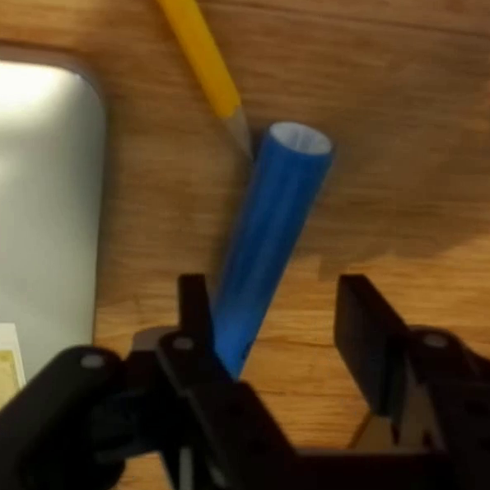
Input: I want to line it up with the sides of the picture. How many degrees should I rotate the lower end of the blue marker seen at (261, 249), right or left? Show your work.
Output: Ends: lower (217, 370); upper (307, 126)
Result: Turn it right by 20°.
